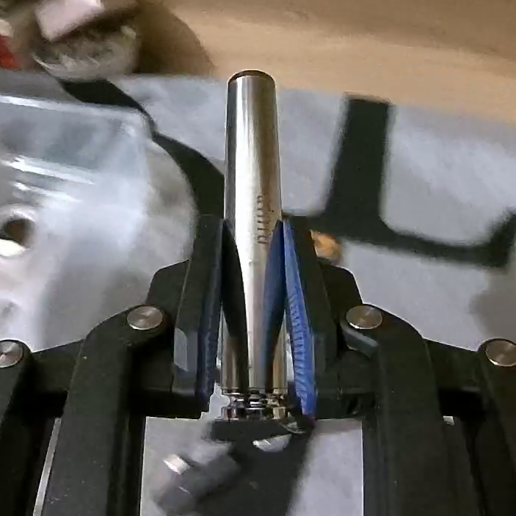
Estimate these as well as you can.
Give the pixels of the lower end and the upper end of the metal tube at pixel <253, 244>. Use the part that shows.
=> <253, 416> and <252, 70>
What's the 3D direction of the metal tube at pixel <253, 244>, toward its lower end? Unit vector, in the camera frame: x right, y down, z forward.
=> x=0.01, y=0.92, z=-0.40
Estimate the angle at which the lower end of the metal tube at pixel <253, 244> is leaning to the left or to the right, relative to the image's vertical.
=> 0°
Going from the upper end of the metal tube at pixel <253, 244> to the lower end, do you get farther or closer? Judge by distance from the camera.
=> closer
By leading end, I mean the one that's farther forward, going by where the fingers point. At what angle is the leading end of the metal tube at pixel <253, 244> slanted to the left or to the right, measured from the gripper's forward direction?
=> 0°
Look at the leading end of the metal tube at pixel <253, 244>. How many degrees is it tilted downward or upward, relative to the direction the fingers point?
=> 34° upward
